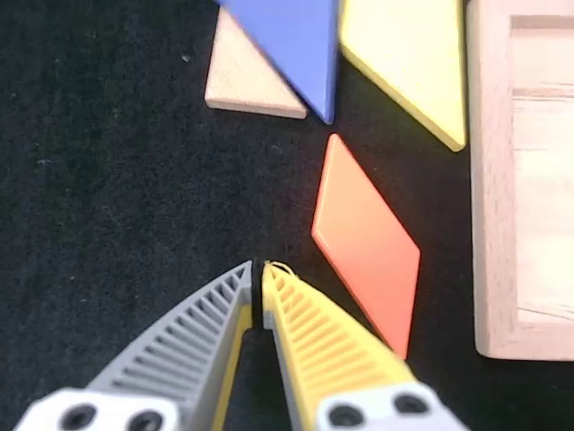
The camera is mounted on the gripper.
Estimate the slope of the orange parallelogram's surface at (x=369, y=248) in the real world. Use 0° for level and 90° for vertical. 9 degrees.
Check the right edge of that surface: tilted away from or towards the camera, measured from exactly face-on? Away.
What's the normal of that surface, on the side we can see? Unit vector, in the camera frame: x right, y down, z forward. x=0.13, y=-0.12, z=-0.98
